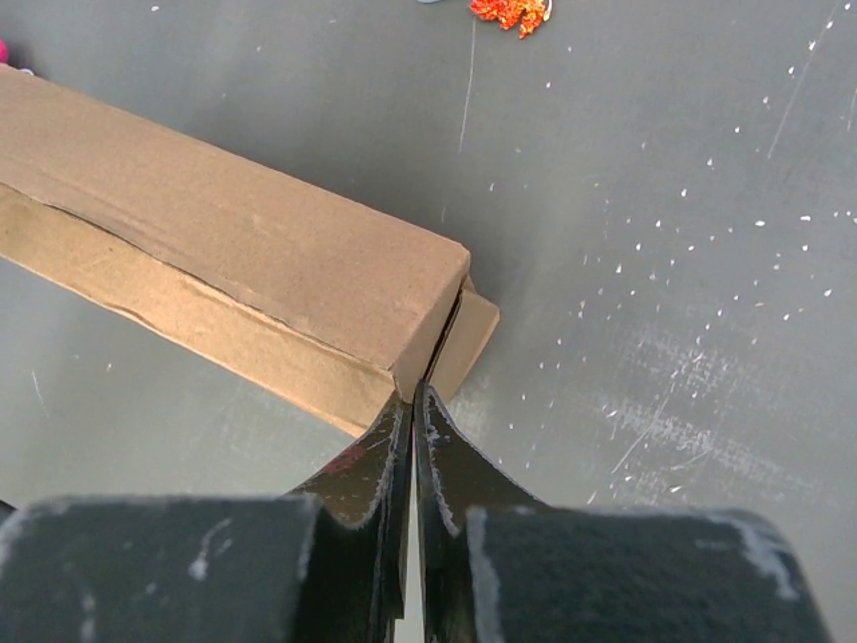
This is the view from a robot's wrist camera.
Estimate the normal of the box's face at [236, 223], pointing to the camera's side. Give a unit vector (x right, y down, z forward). x=0.10, y=-0.58, z=-0.81
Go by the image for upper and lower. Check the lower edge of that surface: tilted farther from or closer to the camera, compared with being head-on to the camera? Closer to the camera.
